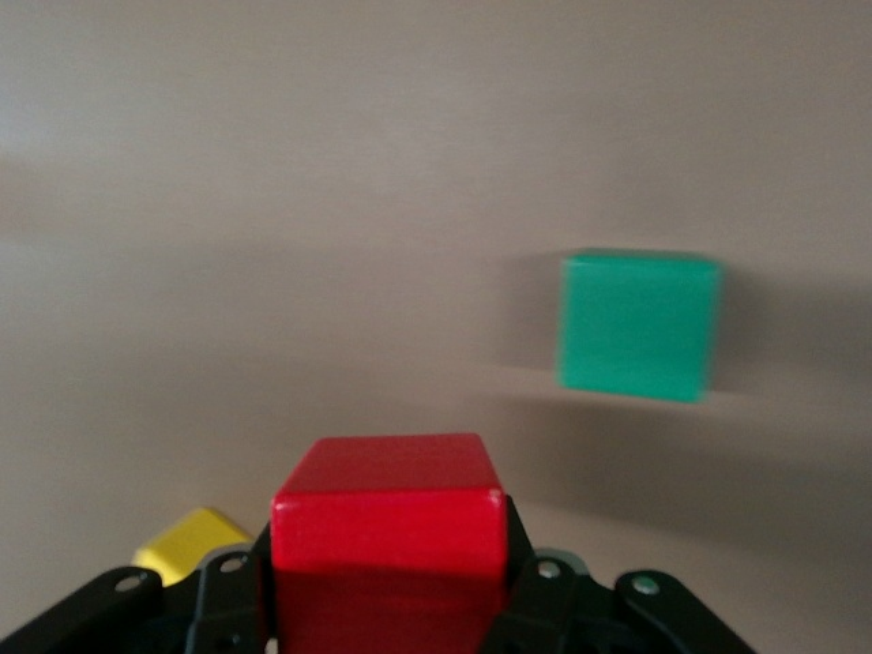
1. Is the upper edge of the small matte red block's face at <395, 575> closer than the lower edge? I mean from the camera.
Yes.
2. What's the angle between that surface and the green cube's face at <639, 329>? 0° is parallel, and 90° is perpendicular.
21 degrees.
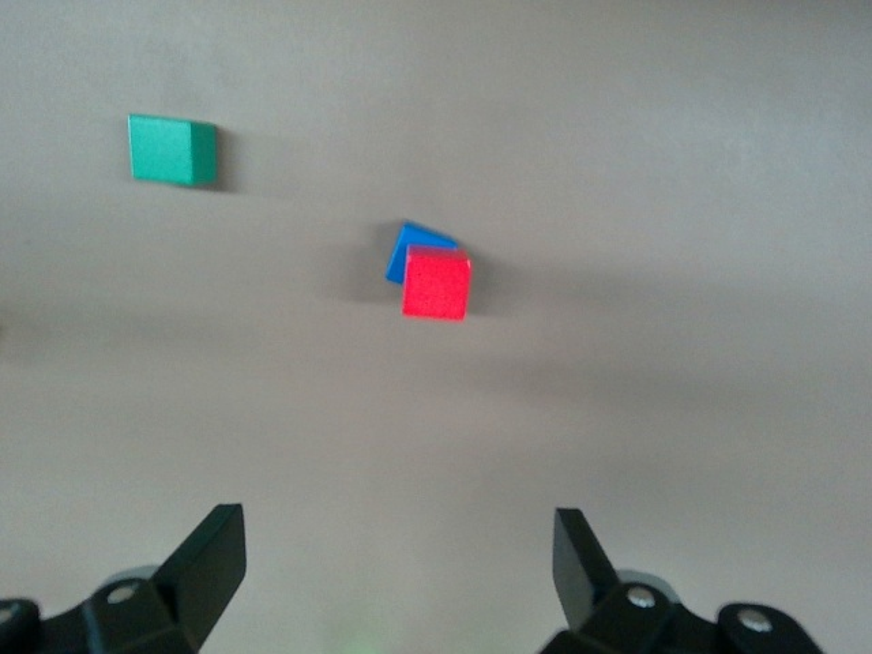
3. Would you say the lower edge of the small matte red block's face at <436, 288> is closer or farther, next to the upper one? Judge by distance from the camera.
Farther.
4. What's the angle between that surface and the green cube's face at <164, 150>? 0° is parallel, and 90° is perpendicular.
5 degrees.
